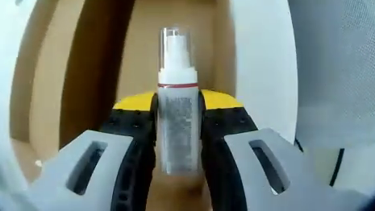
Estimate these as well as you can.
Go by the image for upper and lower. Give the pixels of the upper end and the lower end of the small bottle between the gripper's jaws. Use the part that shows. <177, 27> and <177, 174>
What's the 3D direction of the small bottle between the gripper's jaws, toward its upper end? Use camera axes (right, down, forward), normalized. x=0.00, y=-0.98, z=-0.22
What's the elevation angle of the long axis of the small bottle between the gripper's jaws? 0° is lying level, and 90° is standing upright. 8 degrees
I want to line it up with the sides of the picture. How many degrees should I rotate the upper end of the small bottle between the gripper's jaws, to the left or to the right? 0 degrees
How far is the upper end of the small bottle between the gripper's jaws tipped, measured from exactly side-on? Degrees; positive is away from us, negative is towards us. -14
